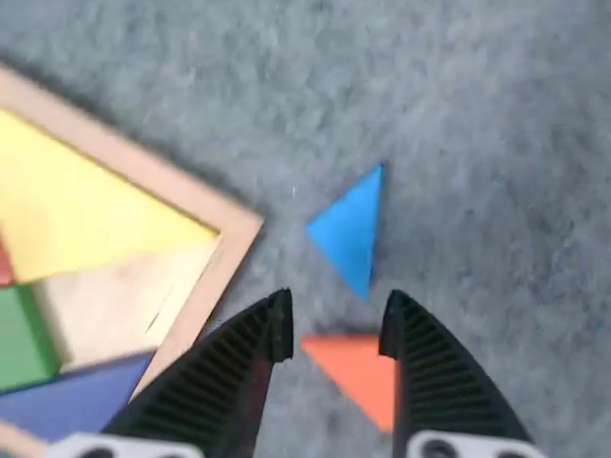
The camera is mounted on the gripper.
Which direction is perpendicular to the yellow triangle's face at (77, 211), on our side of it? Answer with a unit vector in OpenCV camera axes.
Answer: x=0.00, y=0.17, z=-0.98
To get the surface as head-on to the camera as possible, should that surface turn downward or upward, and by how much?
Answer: Turn it 9° upward
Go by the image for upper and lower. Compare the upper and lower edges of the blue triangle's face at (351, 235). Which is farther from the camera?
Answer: The lower edge
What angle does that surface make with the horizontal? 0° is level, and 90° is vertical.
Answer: 1°
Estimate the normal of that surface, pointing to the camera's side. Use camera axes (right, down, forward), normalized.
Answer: x=0.01, y=0.15, z=-0.99
